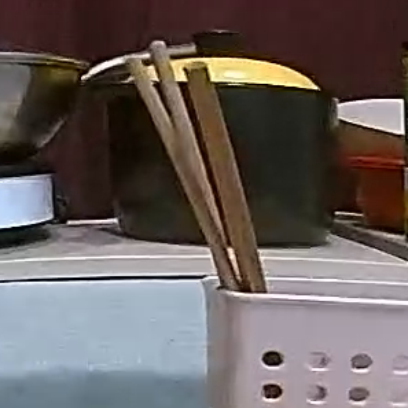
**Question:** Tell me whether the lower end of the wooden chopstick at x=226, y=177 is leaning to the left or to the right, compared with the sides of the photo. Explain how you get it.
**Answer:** Ends: lower x=254, y=293; upper x=194, y=63
Result: To the right

